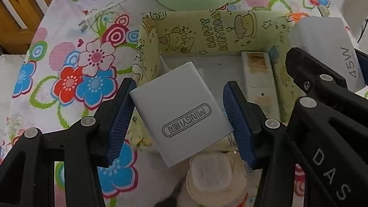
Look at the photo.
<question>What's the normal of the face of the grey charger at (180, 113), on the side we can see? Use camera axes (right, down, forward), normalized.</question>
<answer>x=0.02, y=-0.19, z=-0.98</answer>
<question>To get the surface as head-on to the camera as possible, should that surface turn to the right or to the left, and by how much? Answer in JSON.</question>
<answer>{"turn": "none", "degrees": 0}</answer>
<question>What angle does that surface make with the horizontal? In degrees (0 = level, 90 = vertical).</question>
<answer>9°</answer>
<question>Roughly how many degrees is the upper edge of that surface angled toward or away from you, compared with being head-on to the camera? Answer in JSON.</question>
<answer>{"direction": "away", "degrees": 8}</answer>
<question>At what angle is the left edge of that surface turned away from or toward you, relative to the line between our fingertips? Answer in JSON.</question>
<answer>{"direction": "away", "degrees": 1}</answer>
